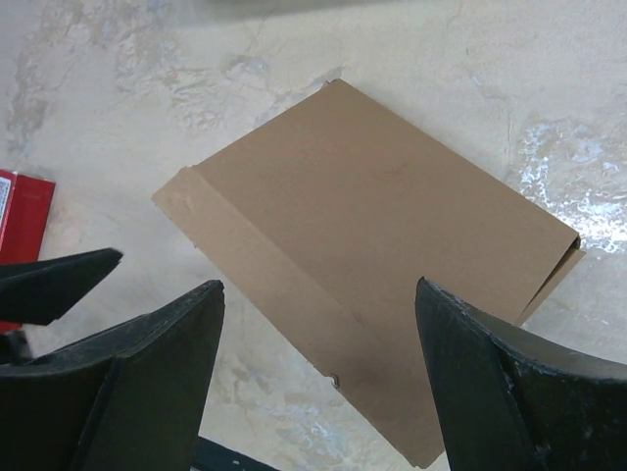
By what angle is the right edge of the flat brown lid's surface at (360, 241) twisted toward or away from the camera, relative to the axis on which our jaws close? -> 3 degrees away.
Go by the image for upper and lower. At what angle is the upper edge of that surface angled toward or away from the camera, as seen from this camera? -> 33 degrees away.
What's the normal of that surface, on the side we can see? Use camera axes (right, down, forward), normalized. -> [0.04, -0.55, -0.83]
